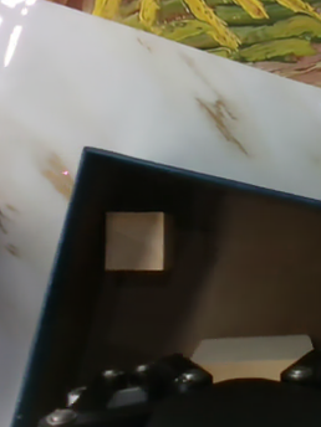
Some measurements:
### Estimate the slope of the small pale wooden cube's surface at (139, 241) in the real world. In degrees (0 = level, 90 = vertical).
3°

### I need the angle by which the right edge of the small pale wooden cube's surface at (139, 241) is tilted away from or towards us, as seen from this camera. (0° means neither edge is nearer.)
Towards by 17°

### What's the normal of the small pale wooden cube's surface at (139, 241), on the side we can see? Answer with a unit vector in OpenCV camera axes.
[-0.26, -0.04, -0.96]

